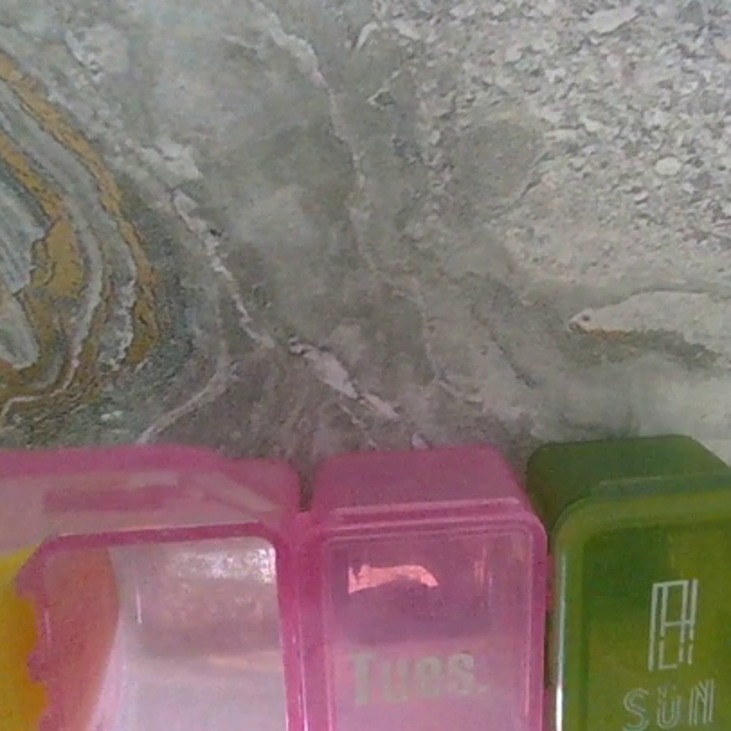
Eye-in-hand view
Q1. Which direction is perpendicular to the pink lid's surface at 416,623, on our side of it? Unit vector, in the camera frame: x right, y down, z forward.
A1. [-0.02, 0.27, -0.96]

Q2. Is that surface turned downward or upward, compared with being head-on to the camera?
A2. down

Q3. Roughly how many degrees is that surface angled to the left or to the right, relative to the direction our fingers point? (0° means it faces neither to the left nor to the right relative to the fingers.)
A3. 6° right

